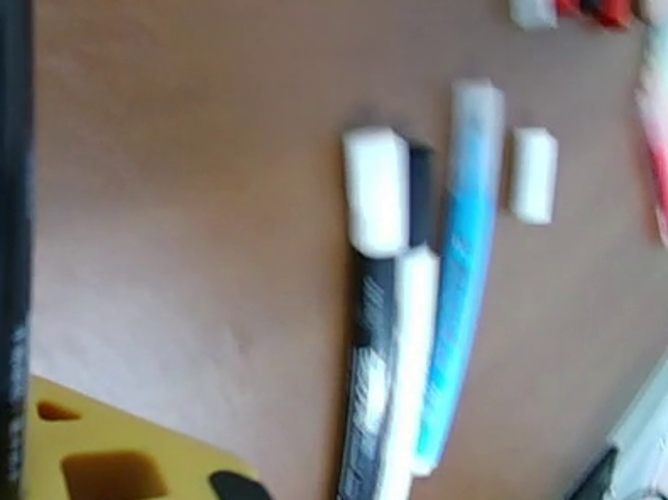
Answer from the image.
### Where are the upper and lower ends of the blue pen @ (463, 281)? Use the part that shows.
(477, 81) and (420, 475)

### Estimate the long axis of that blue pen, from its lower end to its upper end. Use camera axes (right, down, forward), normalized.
x=0.07, y=-0.99, z=-0.13

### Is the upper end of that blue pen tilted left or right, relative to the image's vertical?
Right.

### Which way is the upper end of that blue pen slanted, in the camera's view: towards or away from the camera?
Towards.

